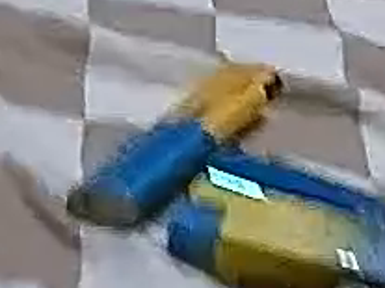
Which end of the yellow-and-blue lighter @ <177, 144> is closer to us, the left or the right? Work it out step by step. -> Ends: right <271, 63>; left <85, 227>
Axis, left to right (right, down, forward): [0.49, -0.45, 0.75]
Result: the left end
